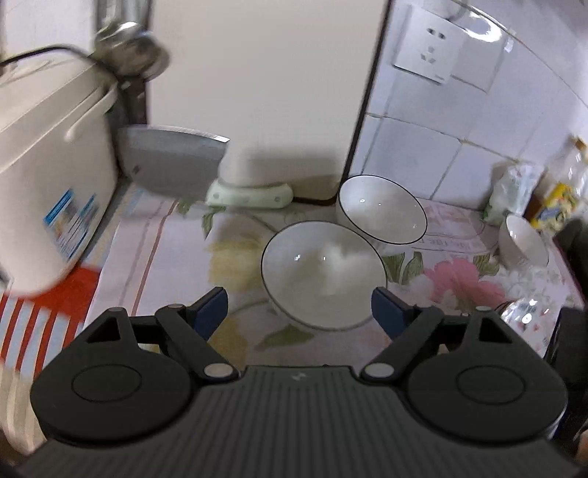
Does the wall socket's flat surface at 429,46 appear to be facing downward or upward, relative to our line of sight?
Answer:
Downward
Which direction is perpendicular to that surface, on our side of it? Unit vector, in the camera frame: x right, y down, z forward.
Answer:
x=0.03, y=0.78, z=-0.62
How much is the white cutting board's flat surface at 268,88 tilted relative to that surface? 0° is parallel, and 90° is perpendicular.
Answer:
8 degrees
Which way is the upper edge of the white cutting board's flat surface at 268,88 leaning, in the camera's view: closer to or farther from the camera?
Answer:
Closer to the camera
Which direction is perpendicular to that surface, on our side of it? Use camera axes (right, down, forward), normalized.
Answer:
x=0.02, y=0.69, z=-0.72
